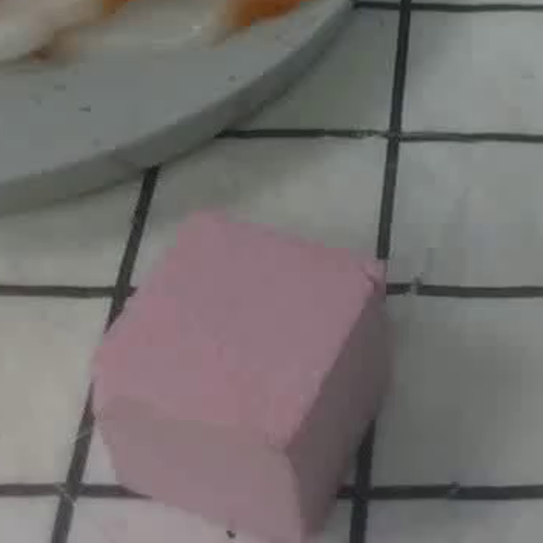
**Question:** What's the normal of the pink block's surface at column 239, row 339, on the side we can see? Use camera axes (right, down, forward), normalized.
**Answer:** x=-0.13, y=-0.56, z=-0.82

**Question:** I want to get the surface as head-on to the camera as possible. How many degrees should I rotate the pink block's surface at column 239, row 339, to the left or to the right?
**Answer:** Turn it right by 10°

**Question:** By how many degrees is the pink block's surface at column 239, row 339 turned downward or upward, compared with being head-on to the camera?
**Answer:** Up by 32°

